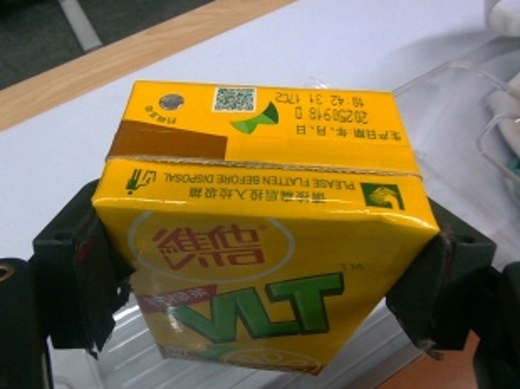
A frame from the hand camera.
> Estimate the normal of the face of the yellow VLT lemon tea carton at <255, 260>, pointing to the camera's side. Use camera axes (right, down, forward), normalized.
x=0.00, y=0.73, z=-0.68
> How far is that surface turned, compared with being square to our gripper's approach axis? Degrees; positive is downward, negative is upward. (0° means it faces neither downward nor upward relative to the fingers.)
29
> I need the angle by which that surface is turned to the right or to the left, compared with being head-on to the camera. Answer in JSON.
{"direction": "left", "degrees": 2}
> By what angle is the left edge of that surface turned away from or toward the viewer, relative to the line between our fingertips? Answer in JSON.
{"direction": "away", "degrees": 5}
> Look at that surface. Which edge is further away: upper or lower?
lower
